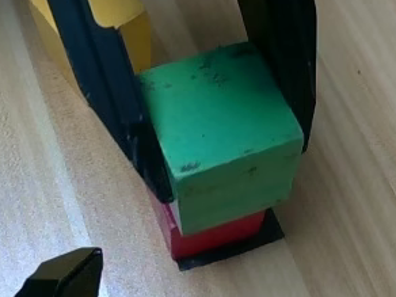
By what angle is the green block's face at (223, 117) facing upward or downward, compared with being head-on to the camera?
37° up

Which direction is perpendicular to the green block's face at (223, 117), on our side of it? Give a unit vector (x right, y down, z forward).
(-0.01, -0.56, -0.83)

